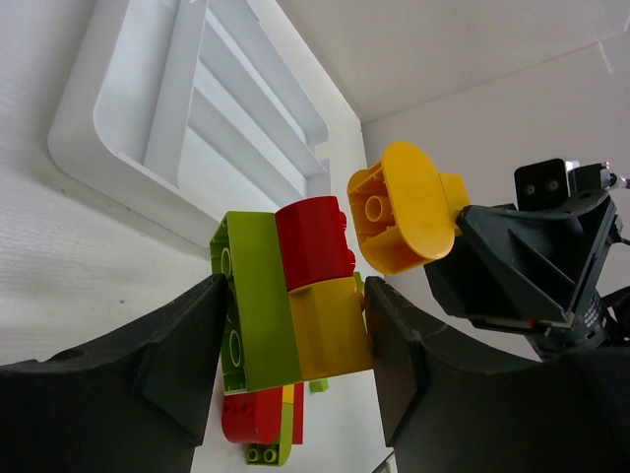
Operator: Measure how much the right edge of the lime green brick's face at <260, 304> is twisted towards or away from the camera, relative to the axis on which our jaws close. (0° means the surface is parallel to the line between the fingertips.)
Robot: away by 17 degrees
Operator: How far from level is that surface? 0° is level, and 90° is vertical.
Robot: 47 degrees
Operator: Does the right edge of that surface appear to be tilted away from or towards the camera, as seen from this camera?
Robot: away
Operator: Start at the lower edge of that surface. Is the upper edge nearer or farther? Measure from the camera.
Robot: farther
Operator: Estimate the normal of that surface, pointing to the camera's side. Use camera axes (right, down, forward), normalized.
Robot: (0.28, -0.37, -0.89)
